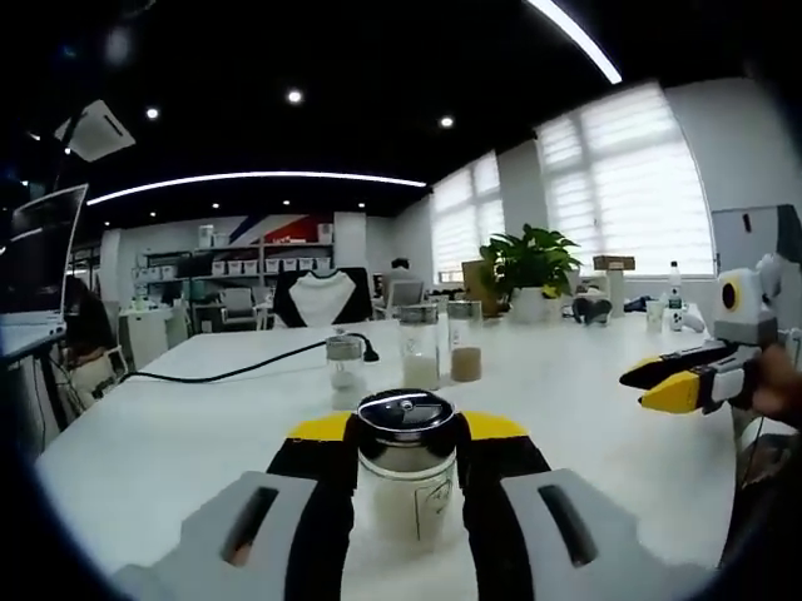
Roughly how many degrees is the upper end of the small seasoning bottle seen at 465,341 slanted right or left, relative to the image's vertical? 0°
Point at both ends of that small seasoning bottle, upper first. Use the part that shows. 465,301 and 465,381
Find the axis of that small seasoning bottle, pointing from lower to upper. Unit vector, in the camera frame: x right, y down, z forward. x=-0.04, y=-1.00, z=-0.05
